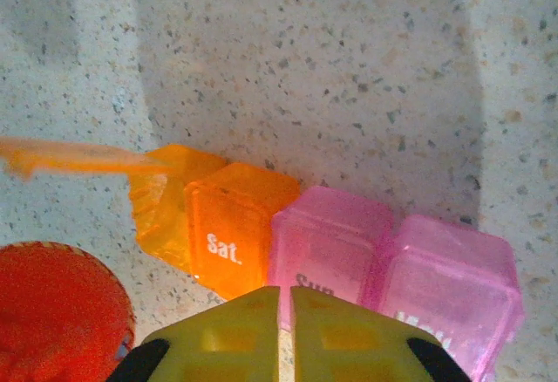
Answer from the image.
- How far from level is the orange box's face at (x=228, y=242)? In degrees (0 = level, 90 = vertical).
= 6 deg
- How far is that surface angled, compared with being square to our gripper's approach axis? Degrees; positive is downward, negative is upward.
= -17
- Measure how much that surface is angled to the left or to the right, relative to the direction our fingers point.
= 25 deg to the left
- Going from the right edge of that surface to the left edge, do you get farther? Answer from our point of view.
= yes
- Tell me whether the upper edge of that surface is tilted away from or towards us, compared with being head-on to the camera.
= towards us
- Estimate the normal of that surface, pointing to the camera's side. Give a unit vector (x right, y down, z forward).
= x=-0.42, y=0.20, z=-0.89
